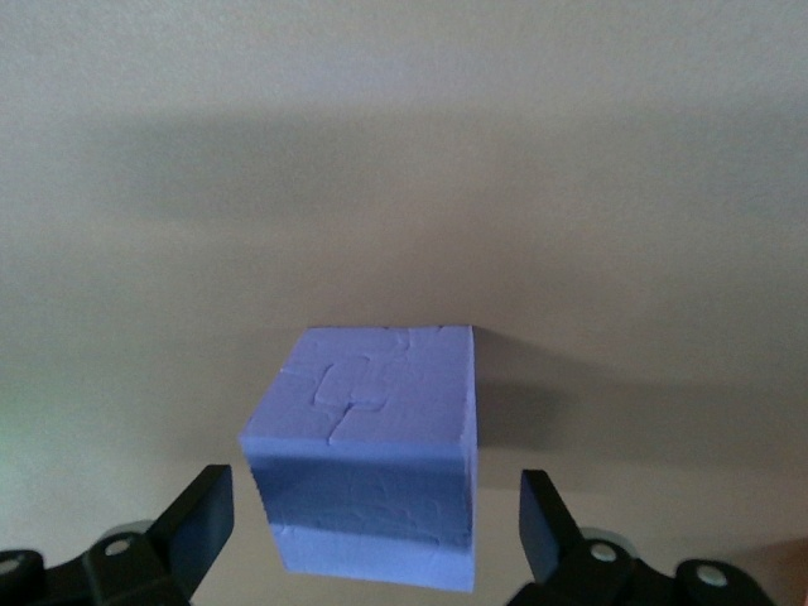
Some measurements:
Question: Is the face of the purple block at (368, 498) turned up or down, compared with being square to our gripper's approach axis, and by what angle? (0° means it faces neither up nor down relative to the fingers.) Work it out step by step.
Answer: Normal (right, down, forward): [-0.17, 0.45, -0.88]
Fingers: [0.01, -0.08, 1.00]
Result: 23° down

